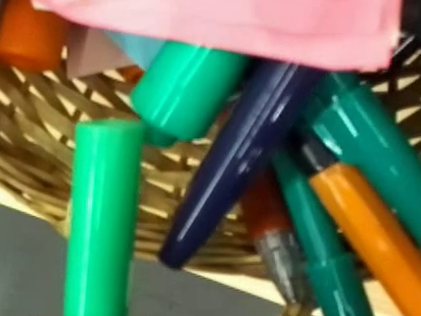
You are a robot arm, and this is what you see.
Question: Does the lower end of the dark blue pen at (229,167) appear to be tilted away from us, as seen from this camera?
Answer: yep

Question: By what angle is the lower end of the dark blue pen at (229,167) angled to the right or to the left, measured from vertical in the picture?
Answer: 33 degrees to the left

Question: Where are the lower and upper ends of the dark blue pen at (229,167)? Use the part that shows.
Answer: (166,265) and (298,58)

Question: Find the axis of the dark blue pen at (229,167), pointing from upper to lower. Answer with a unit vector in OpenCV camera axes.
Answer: [-0.43, 0.76, 0.48]

